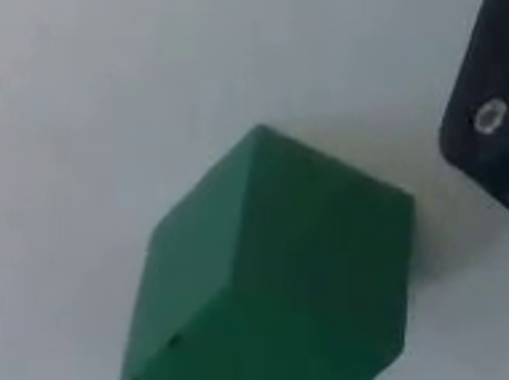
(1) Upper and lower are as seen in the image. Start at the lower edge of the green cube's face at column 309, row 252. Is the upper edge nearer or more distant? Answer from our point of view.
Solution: More distant.
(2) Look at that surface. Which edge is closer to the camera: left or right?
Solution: The left edge.
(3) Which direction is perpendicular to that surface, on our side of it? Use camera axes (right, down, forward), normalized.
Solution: x=0.55, y=-0.50, z=-0.67
